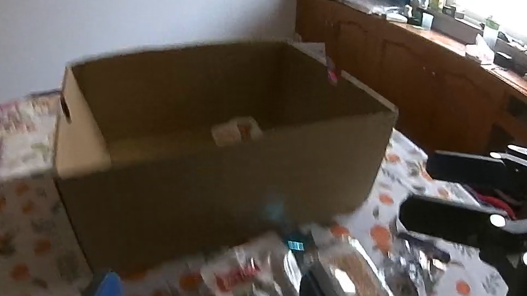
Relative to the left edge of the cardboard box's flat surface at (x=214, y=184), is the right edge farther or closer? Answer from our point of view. farther
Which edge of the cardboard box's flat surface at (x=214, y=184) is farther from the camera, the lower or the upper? lower
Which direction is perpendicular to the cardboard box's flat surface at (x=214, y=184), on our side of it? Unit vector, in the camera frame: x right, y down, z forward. (0.44, 0.57, -0.70)
